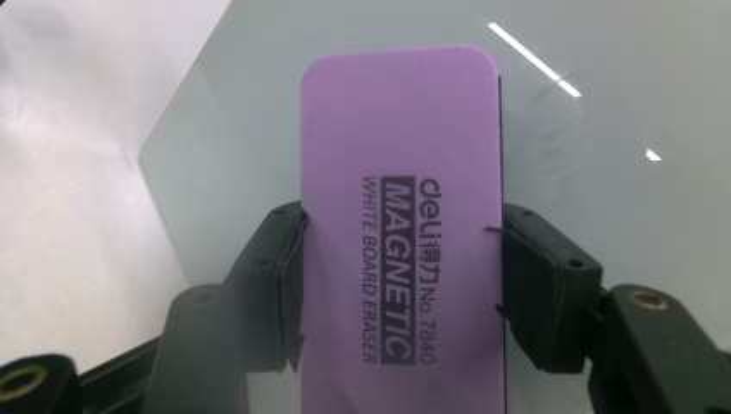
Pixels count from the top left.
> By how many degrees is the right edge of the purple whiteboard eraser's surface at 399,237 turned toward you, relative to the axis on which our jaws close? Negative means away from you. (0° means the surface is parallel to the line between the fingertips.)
8
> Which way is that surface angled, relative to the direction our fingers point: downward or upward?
Up.
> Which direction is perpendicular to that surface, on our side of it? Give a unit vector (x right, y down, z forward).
x=-0.13, y=-0.10, z=-0.99
